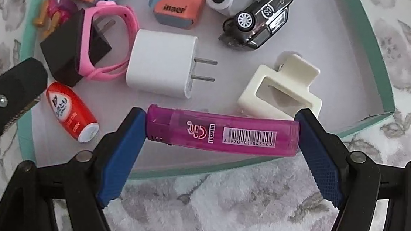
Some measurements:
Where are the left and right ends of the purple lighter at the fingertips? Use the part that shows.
(x=144, y=120) and (x=298, y=140)
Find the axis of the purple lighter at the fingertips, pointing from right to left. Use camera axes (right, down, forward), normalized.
[-0.97, -0.13, 0.22]
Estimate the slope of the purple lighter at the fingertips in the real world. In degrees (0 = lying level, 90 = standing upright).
8°
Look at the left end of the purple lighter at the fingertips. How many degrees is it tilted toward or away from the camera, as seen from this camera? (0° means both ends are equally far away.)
9° away
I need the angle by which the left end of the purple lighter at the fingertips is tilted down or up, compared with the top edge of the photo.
7° up
